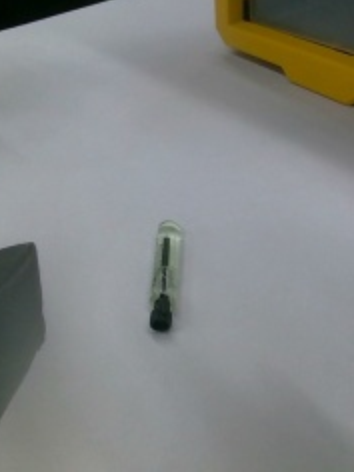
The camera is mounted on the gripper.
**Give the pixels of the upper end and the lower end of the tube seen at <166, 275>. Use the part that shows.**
<172, 221> and <160, 331>

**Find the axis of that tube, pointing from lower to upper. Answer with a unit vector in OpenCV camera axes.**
[0.06, -0.64, 0.76]

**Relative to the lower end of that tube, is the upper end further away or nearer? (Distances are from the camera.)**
further away

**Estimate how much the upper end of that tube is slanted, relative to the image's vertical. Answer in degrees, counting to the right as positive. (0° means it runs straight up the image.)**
7

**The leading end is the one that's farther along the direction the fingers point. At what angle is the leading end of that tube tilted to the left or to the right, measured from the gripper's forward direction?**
1° right

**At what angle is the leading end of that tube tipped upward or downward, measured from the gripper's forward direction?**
21° up

